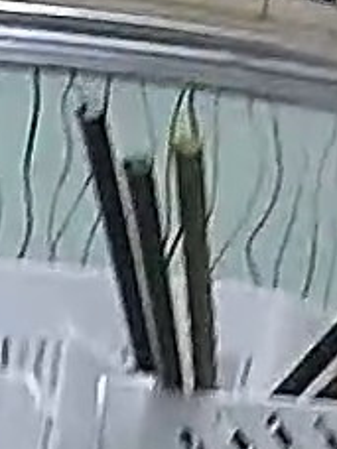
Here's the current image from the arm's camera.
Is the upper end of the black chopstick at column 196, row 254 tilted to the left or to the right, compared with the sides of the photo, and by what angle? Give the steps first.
Ends: upper column 185, row 119; lower column 205, row 391
Result: 4 deg left

